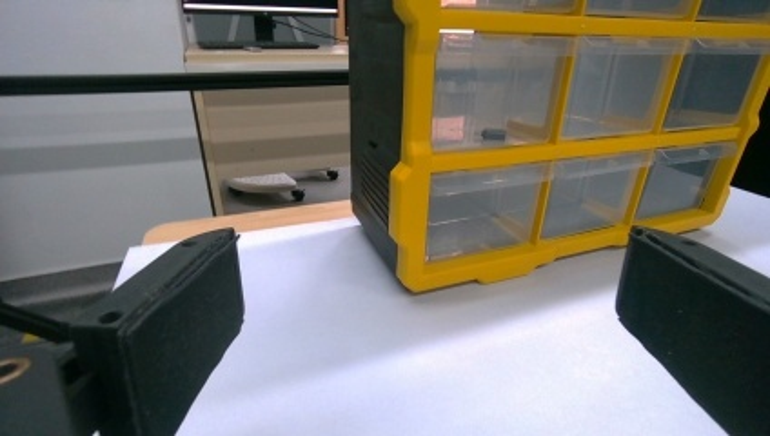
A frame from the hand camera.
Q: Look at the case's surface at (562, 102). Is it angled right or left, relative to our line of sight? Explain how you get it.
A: Normal (right, down, forward): (0.37, 0.43, -0.82)
Result: right
